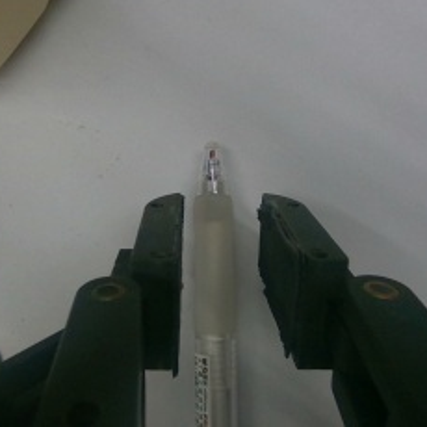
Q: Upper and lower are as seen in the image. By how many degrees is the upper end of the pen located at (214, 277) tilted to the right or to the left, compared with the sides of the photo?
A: 0°
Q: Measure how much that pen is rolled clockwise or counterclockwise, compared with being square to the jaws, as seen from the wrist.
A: 0°
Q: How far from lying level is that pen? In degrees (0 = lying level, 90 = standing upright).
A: 2°
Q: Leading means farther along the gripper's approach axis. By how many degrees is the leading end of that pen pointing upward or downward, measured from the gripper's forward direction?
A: up by 63°
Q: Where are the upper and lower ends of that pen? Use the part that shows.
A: (214, 143) and (215, 426)
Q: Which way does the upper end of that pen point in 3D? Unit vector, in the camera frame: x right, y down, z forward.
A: x=0.00, y=-0.99, z=0.14
